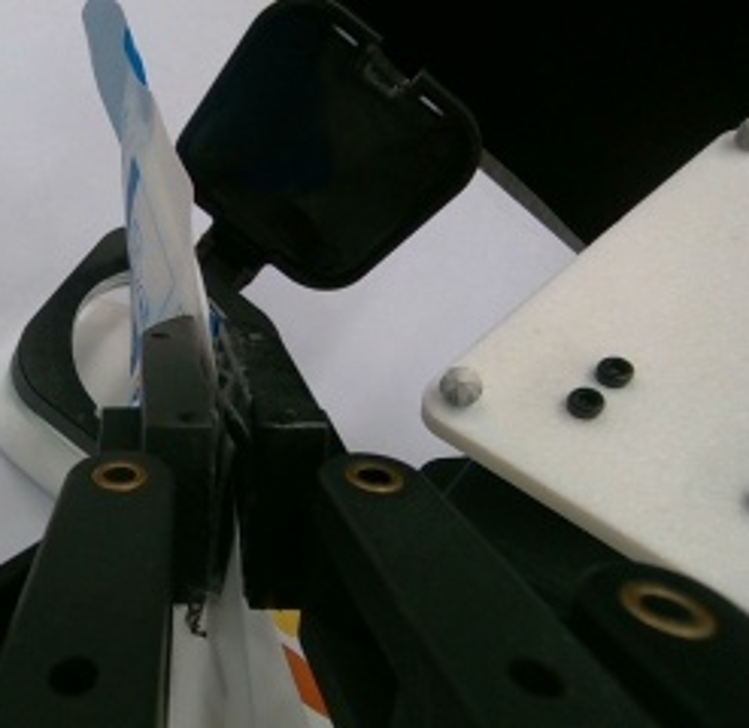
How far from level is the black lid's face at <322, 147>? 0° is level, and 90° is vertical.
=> 74 degrees
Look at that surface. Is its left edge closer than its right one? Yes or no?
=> No
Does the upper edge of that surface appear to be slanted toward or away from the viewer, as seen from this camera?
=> Toward the viewer
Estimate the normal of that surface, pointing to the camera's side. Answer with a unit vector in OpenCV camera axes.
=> [-0.17, 0.57, -0.80]
